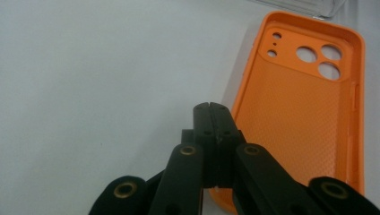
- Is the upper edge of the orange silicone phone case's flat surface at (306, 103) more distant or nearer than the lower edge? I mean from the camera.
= more distant
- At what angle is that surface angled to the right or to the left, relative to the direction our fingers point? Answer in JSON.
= {"direction": "right", "degrees": 1}
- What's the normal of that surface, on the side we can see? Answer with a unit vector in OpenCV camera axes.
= x=0.01, y=-0.45, z=-0.89
